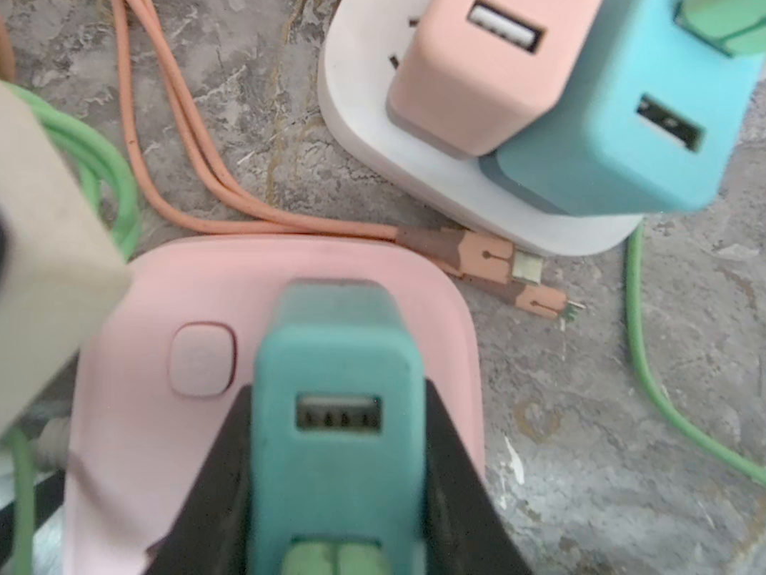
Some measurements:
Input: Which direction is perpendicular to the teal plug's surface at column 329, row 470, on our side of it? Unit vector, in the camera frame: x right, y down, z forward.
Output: [0.10, 0.16, -0.98]
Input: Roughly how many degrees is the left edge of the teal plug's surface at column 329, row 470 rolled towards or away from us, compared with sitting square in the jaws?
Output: Away from us by 2°
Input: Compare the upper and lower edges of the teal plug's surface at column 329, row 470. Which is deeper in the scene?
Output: The lower edge
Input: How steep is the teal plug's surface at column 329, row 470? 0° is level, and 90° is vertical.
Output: 6°
